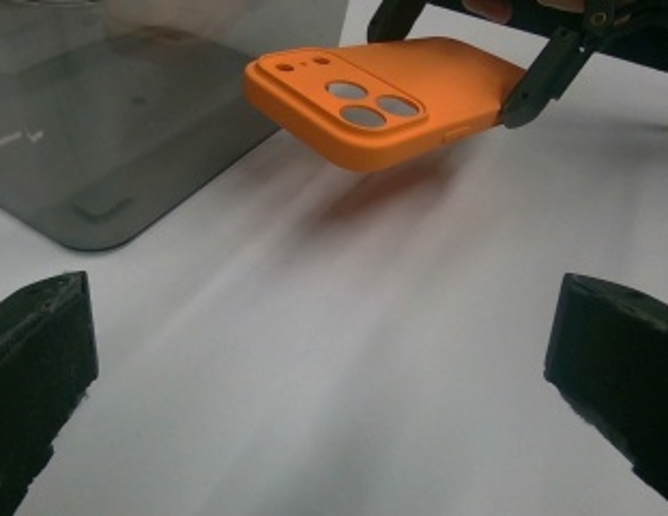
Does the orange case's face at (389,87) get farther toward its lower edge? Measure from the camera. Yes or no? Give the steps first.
Normal (right, down, forward): (0.26, -0.69, -0.67)
Result: no

